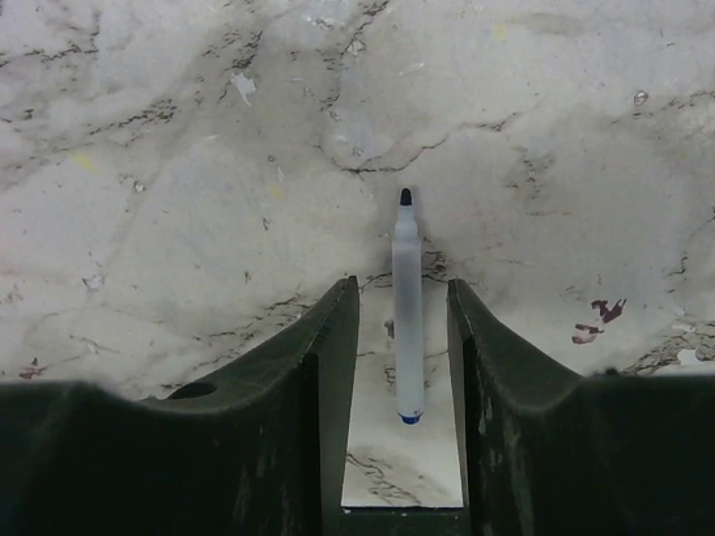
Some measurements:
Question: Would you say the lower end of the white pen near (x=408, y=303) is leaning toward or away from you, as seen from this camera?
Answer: Away from me

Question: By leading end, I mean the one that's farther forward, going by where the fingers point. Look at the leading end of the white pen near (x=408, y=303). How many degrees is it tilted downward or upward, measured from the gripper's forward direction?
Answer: Upward by 64 degrees

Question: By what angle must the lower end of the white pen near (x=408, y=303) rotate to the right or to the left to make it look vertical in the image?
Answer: Turn it to the left by 1 degree

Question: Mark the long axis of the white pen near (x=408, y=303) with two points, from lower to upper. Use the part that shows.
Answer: (x=409, y=424) and (x=406, y=188)

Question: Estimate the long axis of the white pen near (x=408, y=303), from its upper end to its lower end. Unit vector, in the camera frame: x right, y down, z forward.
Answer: x=0.05, y=0.88, z=0.47

